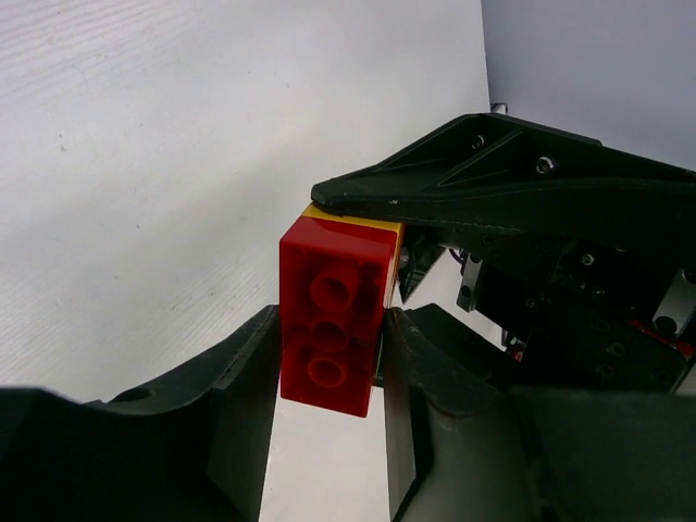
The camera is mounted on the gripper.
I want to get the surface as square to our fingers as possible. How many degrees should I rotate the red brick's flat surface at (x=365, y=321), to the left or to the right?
turn it 11° right
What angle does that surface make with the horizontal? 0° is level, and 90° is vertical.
60°
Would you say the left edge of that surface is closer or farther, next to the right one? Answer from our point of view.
farther
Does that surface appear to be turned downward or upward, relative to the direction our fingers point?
up
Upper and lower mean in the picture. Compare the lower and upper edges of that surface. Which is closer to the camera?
upper
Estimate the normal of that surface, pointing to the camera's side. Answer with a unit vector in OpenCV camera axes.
[-0.17, 0.43, -0.88]
